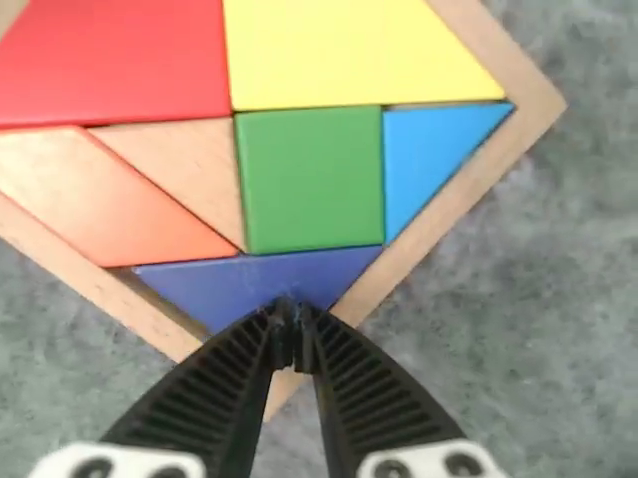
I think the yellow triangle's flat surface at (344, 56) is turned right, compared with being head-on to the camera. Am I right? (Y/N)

Y

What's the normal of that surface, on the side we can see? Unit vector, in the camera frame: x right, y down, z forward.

[0.10, 0.22, -0.97]

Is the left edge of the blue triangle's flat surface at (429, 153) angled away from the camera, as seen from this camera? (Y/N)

N

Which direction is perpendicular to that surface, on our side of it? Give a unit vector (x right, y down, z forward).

[0.12, 0.24, -0.96]

